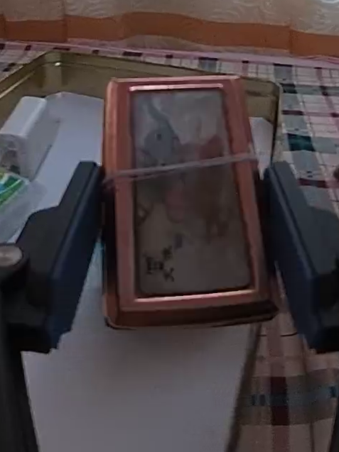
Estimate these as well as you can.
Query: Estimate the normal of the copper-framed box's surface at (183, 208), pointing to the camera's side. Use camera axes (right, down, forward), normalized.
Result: (0.02, -0.31, -0.95)
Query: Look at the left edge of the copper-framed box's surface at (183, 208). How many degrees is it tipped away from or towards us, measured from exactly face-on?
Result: 3 deg towards
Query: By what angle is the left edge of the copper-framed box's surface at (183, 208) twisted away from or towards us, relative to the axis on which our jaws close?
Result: 2 deg towards
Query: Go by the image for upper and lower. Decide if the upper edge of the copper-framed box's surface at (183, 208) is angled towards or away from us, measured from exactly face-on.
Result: away
